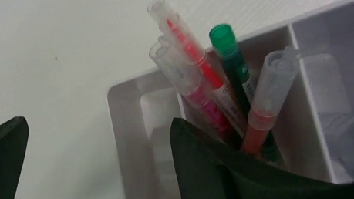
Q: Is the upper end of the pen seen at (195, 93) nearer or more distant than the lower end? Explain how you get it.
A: Ends: upper (154, 41); lower (238, 149)
Axis, lower to upper (right, down, forward): x=-0.47, y=-0.57, z=-0.67
Result: nearer
